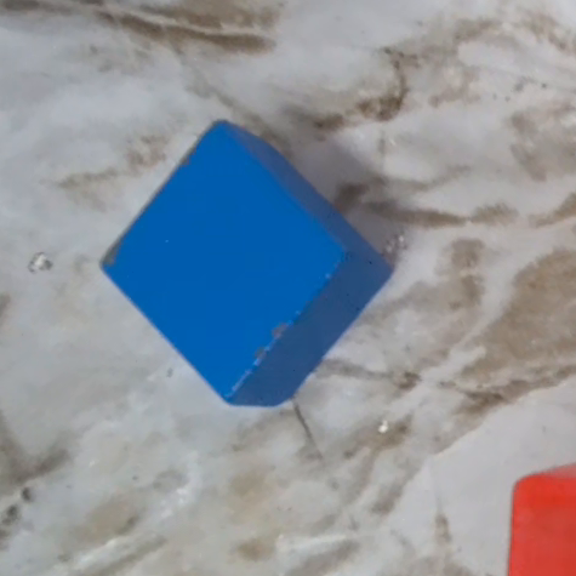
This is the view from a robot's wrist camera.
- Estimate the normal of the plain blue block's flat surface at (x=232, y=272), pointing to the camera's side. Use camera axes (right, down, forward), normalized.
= x=-0.52, y=-0.13, z=-0.84
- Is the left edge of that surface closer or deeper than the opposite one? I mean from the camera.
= deeper
